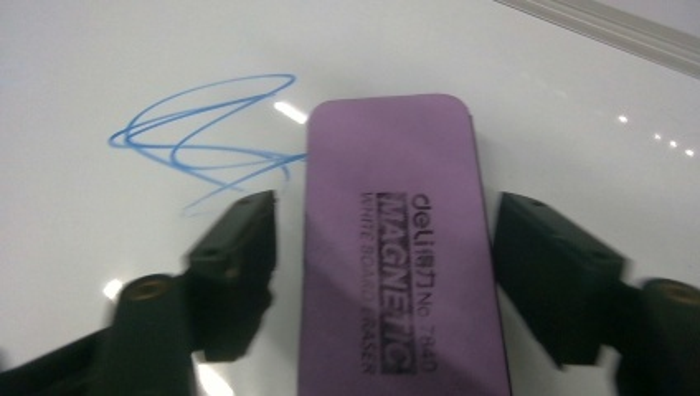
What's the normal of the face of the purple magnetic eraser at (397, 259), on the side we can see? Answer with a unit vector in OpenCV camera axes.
[-0.10, -0.34, -0.93]

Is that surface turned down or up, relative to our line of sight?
up

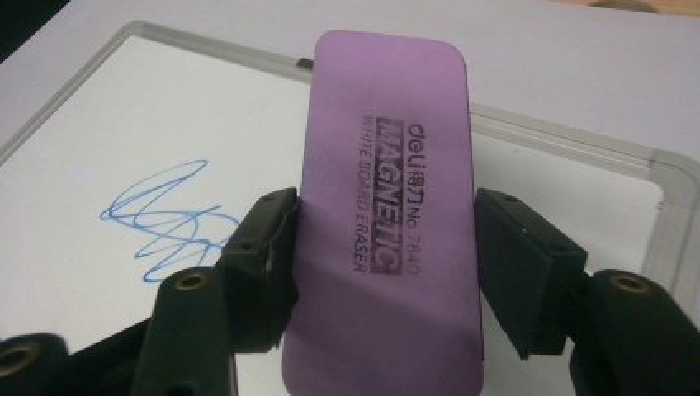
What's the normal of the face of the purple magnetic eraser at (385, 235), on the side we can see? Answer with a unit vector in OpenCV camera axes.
[0.00, -0.27, -0.96]

